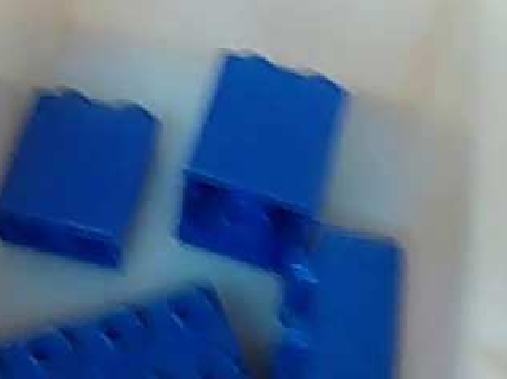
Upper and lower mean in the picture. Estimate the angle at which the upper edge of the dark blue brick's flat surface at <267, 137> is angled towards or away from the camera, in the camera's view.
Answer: Away by 37 deg
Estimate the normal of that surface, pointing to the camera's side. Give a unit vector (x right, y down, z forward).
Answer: x=0.17, y=-0.55, z=-0.82
